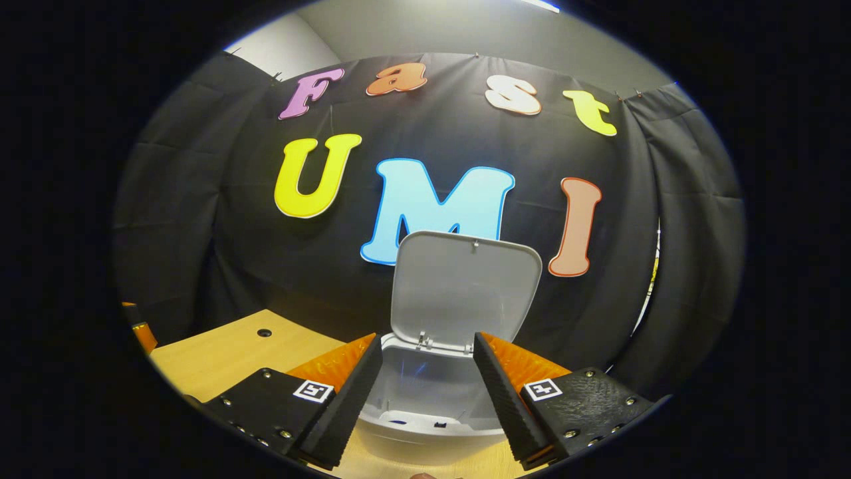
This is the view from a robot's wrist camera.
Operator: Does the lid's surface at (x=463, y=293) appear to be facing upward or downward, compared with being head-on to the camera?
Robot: Downward
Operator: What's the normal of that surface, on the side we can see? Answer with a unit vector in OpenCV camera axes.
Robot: [-0.18, 0.15, -0.97]
